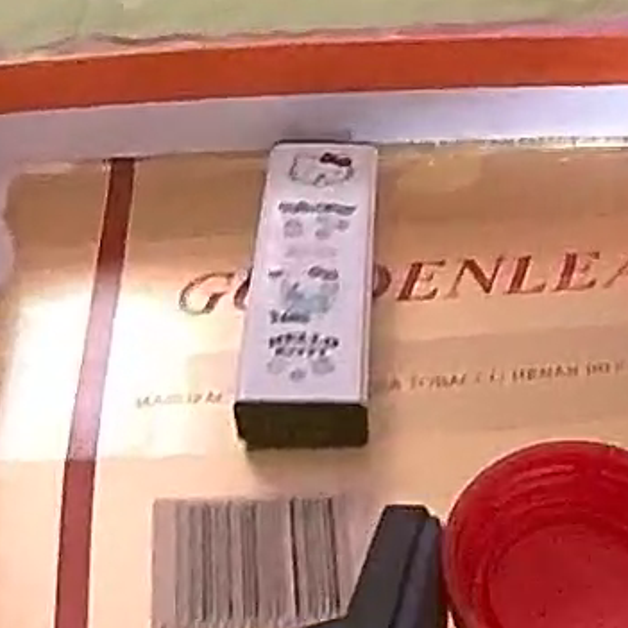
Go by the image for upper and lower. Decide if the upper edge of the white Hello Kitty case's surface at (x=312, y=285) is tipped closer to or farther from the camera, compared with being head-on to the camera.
Farther from the camera.

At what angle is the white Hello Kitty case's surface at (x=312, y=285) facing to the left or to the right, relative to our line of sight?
To the left by 4 deg.

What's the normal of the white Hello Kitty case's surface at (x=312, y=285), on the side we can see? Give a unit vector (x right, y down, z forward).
(-0.05, -0.69, -0.72)

